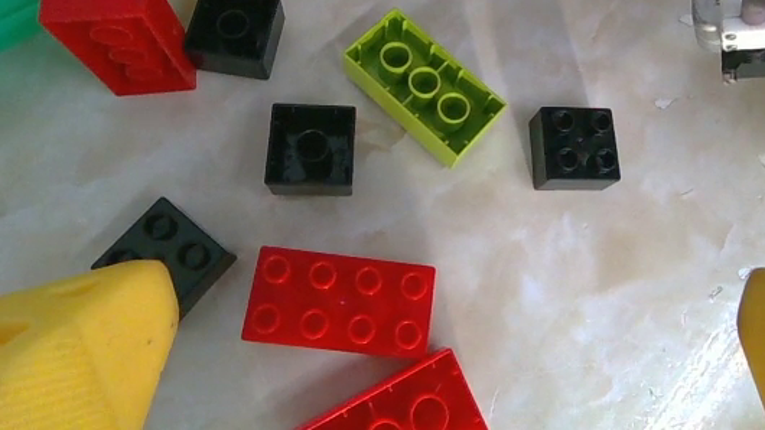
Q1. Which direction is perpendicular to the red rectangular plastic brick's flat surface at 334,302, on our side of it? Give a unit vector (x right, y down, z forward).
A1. (0.05, -0.18, -0.98)

